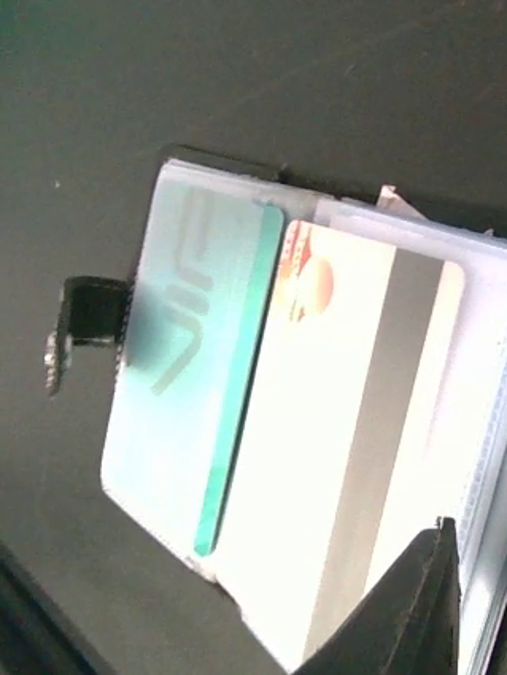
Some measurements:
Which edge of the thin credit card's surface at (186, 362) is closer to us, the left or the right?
the right edge
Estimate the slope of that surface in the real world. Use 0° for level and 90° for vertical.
1°
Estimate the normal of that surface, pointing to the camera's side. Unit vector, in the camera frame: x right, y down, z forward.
x=-0.82, y=-0.06, z=-0.57
